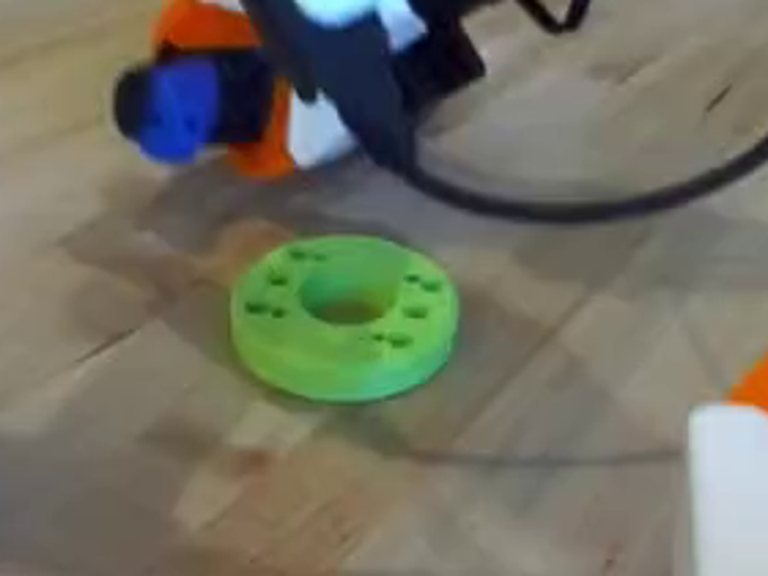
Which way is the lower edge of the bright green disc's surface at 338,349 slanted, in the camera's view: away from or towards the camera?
towards
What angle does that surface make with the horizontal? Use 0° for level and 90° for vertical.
1°
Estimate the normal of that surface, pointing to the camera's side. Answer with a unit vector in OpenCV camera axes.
[0.02, -0.78, -0.62]
